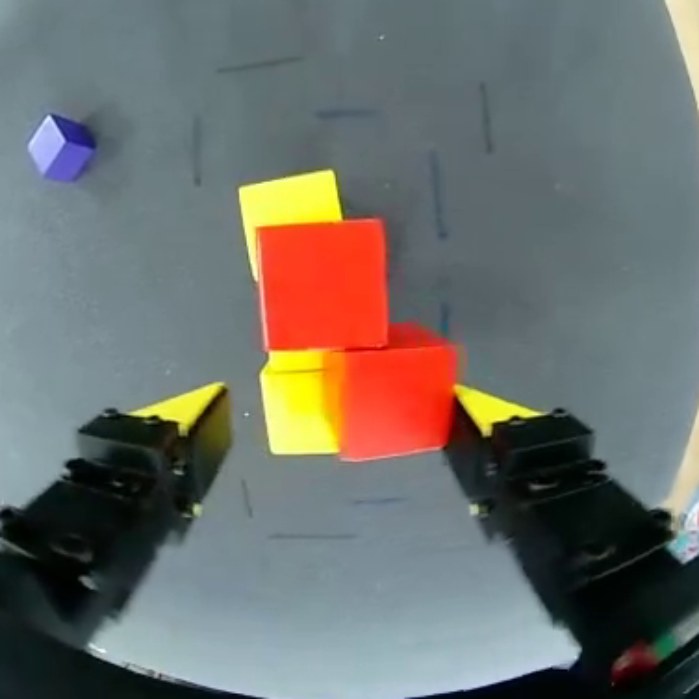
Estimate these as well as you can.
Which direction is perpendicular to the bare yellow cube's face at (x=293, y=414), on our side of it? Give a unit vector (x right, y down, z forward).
x=-0.03, y=0.27, z=-0.96
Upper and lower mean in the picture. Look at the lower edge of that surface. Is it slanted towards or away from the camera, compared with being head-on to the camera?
Away.
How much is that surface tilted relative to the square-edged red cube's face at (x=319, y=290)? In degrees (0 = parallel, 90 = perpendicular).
2 degrees.
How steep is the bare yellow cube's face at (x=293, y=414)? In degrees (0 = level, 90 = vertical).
1 degree.
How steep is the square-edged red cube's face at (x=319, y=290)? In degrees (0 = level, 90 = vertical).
3 degrees.
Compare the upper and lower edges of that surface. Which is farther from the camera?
Lower.
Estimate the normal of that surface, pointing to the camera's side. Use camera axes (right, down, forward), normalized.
x=0.01, y=0.29, z=-0.96
